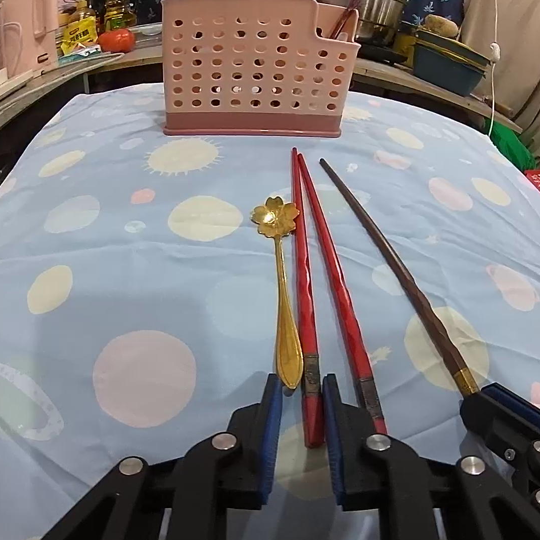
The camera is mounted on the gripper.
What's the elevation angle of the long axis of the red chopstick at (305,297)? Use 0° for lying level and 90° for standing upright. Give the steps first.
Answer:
Ends: lower (315,447); upper (294,148)
Axis, upper to lower (right, down, forward): (-0.01, 0.74, -0.67)
Up: (0.06, -0.67, -0.74)
Result: 0 degrees
